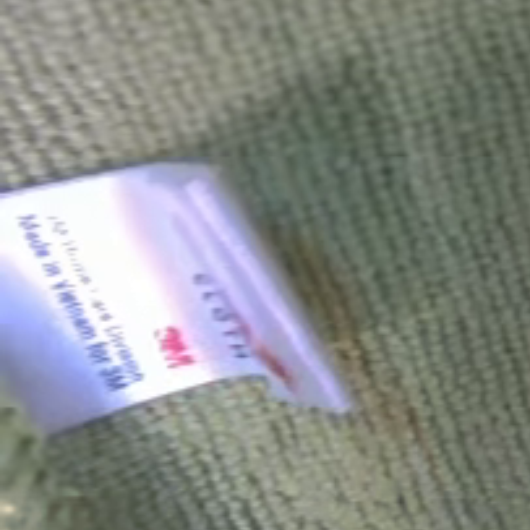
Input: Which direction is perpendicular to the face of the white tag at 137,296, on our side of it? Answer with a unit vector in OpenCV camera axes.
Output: [-0.41, 0.21, -0.89]
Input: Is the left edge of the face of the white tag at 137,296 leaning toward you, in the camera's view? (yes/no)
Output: no
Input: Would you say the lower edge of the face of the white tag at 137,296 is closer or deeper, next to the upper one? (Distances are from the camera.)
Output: deeper
